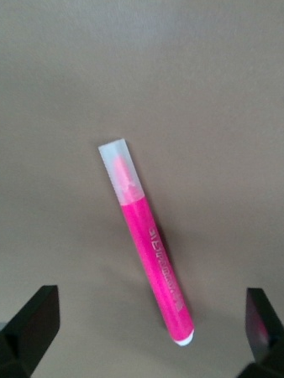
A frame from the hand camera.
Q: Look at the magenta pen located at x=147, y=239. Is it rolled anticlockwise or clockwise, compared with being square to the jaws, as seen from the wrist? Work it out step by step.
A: Ends: lower x=188, y=344; upper x=110, y=142
Axis, upper to lower (right, down, forward): x=0.35, y=0.93, z=0.13
Fingers: x=0.10, y=-0.15, z=0.98
Result: Anticlockwise
